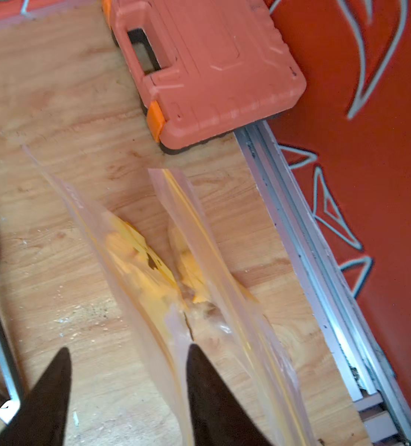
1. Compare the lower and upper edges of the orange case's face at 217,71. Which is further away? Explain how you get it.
Normal (right, down, forward): (0.30, -0.21, -0.93)
Result: the upper edge
